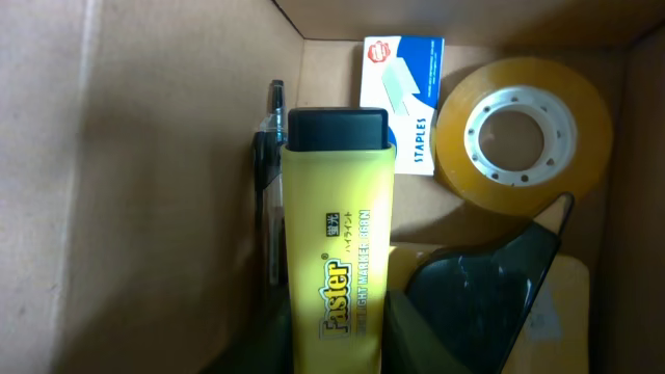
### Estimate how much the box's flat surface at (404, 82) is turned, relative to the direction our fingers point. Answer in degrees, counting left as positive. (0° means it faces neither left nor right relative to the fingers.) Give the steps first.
Normal (right, down, forward): x=-0.17, y=-0.05, z=-0.98
Fingers: x=0.01, y=-0.44, z=0.90
Result: 11

